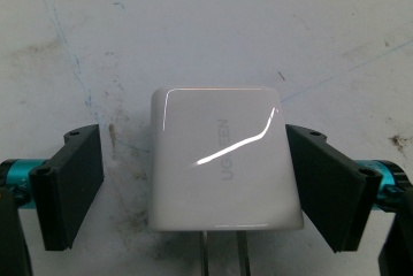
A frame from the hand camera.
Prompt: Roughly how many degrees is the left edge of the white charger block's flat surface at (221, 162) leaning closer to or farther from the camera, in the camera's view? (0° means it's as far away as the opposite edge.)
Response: 13 degrees closer

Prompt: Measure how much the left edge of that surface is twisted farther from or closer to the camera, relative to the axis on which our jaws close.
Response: 1 degree closer

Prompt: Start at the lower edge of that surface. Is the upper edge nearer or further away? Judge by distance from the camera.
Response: Further away

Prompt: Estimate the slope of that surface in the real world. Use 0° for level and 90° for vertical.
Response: 2 degrees

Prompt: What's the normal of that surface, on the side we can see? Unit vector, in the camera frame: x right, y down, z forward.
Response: (0.16, -0.41, -0.90)

